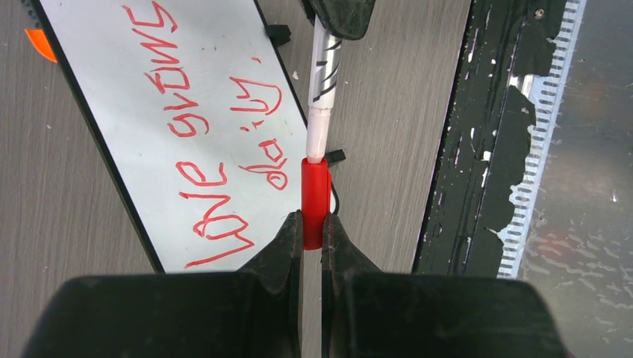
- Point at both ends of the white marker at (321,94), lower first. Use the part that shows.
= (314,163) and (330,18)
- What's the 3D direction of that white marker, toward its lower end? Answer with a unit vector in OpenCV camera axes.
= (-0.10, 0.86, 0.49)
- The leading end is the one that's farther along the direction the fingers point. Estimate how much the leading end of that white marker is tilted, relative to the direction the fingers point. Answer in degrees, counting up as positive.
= 70
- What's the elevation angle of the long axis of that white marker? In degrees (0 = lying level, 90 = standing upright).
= 25 degrees
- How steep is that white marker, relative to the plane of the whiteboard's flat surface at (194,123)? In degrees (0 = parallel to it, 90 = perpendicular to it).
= 37 degrees
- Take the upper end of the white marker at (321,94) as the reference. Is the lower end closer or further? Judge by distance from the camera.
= Further
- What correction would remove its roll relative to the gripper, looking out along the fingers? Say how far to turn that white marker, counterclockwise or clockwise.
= Turn it 6 degrees counterclockwise
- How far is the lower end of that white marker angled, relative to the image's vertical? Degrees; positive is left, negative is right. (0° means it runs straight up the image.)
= 6
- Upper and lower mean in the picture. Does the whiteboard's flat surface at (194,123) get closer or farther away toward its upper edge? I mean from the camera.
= Farther away
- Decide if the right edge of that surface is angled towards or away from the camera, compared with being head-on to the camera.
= Away
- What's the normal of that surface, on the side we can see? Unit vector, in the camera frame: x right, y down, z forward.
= (0.68, -0.22, -0.70)
